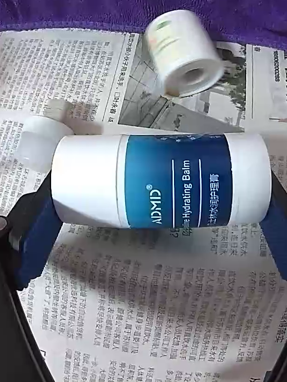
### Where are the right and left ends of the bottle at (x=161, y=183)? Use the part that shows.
(x=271, y=178) and (x=51, y=179)

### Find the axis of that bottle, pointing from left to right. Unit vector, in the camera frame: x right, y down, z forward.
x=1.00, y=0.00, z=-0.08

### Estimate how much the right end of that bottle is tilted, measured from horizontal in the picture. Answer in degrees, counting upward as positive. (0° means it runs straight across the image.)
0

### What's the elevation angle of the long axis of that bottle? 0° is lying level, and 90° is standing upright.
4 degrees

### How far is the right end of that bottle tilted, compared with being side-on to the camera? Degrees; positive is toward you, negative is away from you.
1

